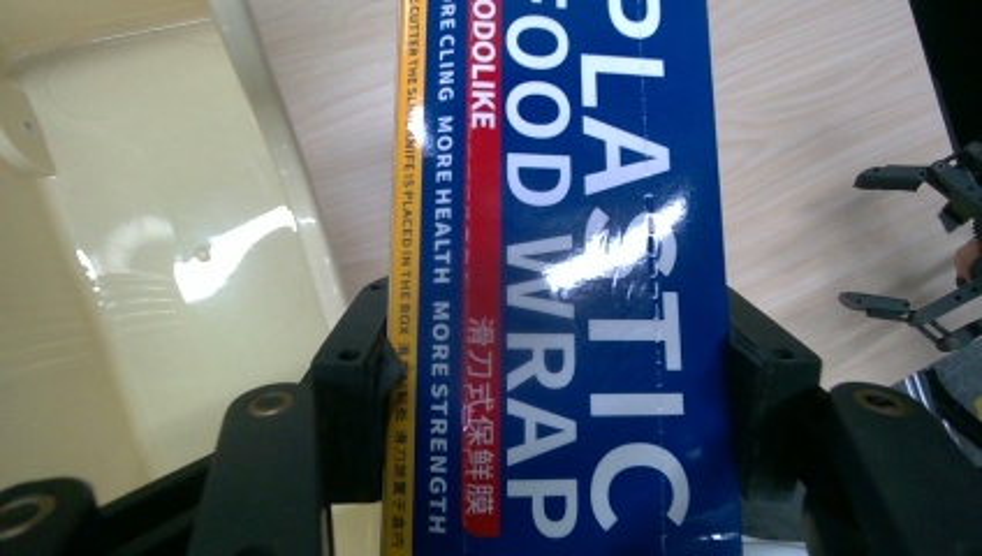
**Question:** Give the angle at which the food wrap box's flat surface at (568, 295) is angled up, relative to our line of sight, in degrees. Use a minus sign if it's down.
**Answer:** 8

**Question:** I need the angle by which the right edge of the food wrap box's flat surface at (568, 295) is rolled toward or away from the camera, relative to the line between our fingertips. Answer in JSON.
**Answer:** {"direction": "away", "degrees": 3}

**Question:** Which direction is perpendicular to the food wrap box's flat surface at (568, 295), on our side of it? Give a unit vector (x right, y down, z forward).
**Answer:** [0.06, -0.17, -0.98]

